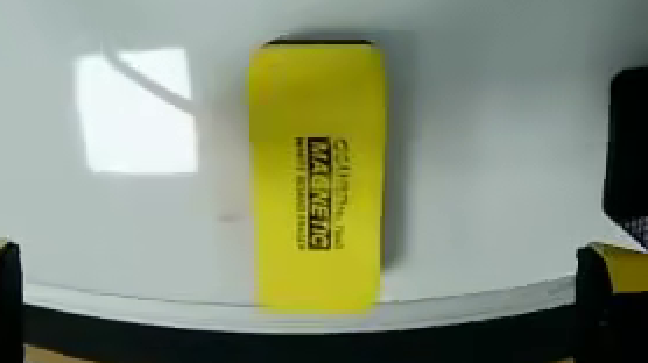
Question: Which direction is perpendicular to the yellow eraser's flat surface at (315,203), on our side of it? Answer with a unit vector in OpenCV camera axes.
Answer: x=-0.08, y=0.36, z=-0.93

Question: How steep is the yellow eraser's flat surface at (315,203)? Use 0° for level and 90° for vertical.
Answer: 3 degrees

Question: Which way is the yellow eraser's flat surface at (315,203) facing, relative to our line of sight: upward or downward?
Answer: down

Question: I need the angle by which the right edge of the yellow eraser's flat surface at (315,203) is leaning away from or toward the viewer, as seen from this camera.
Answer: toward by 6 degrees

